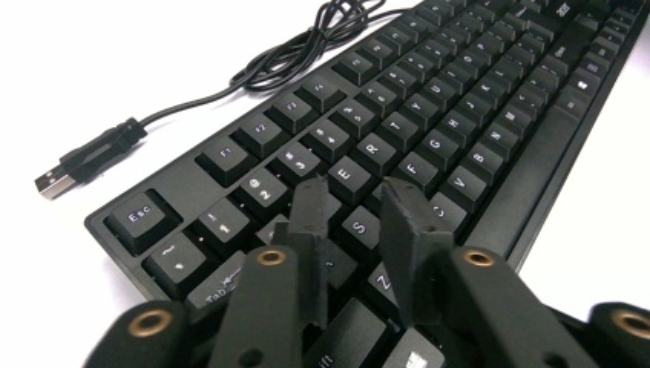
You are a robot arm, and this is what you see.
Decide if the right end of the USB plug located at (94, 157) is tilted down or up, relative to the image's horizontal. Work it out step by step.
Ends: right (140, 125); left (41, 193)
Result: up
